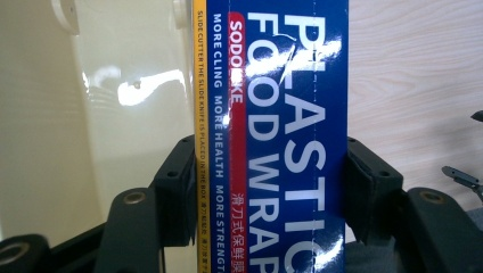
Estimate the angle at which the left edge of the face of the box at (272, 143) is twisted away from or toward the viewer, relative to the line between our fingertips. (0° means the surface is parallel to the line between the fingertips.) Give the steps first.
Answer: Normal (right, down, forward): (0.11, 0.04, -0.99)
Line between the fingertips: (1.00, 0.00, 0.00)
Result: Toward by 6 degrees.
